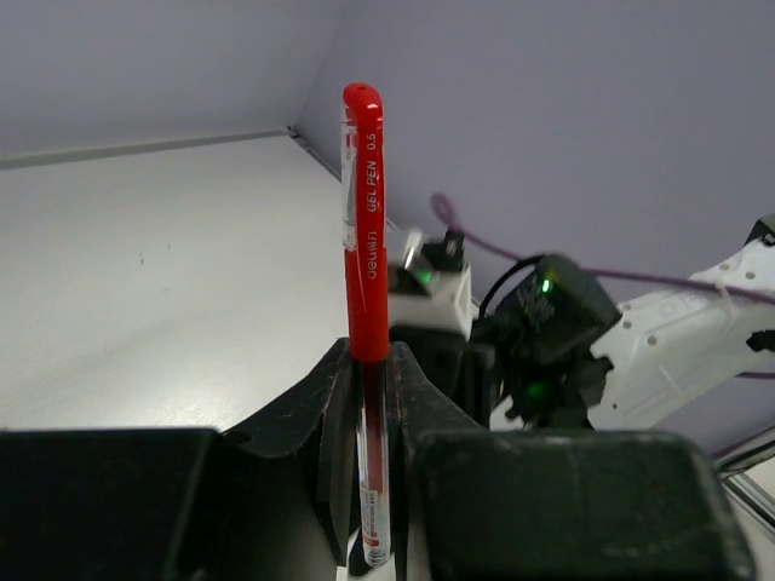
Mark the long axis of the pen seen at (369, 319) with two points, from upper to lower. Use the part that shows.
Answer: (360, 83) and (378, 565)
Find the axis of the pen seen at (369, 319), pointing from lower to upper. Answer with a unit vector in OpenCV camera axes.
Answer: (-0.01, -0.90, -0.43)
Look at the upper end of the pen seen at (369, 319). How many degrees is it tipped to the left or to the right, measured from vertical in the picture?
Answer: 2° to the left
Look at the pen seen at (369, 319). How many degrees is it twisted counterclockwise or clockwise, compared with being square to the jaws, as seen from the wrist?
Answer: 0°
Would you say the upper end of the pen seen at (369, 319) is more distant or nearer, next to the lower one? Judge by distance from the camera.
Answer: nearer
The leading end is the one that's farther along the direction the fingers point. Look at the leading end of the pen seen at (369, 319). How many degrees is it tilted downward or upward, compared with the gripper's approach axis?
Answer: 66° upward
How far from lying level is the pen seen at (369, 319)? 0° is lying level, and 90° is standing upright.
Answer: 57°
